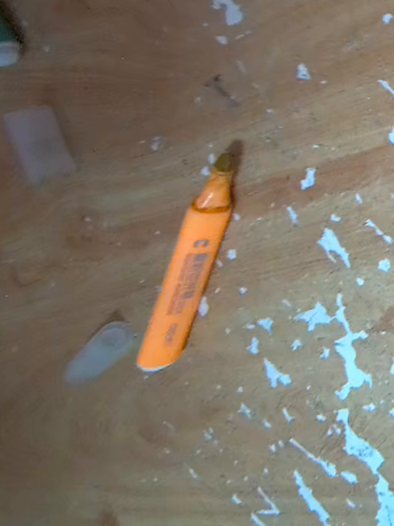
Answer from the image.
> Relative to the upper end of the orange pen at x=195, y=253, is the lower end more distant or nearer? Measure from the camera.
More distant
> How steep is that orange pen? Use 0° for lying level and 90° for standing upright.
2 deg
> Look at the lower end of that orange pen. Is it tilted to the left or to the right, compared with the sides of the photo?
To the left
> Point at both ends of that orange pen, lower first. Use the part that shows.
x=154, y=371 and x=231, y=152
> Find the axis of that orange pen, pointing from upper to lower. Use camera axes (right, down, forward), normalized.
(-0.14, 0.71, 0.69)
